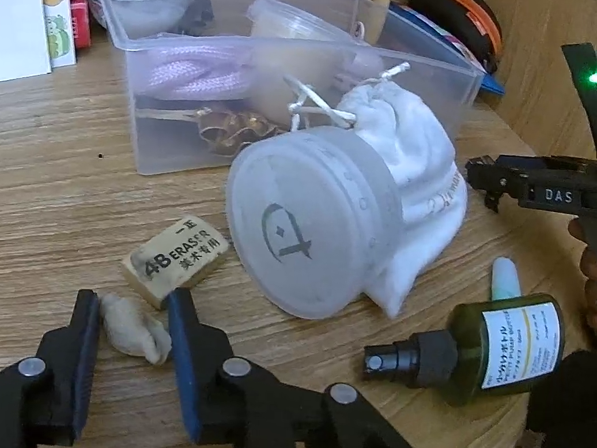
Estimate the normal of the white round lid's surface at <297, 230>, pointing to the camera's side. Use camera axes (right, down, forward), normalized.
x=-0.61, y=0.34, z=-0.72
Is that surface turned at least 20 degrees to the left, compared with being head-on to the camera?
Yes
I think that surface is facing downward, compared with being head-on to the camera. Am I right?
Yes
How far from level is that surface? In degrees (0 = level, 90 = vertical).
86 degrees
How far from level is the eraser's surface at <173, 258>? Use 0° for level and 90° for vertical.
4 degrees
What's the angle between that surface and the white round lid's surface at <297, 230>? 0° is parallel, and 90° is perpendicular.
84 degrees
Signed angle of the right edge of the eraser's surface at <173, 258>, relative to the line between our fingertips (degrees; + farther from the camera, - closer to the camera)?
-2
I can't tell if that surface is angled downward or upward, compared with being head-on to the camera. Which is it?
Up
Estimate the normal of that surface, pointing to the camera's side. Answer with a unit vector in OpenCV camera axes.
x=0.34, y=-0.61, z=-0.72
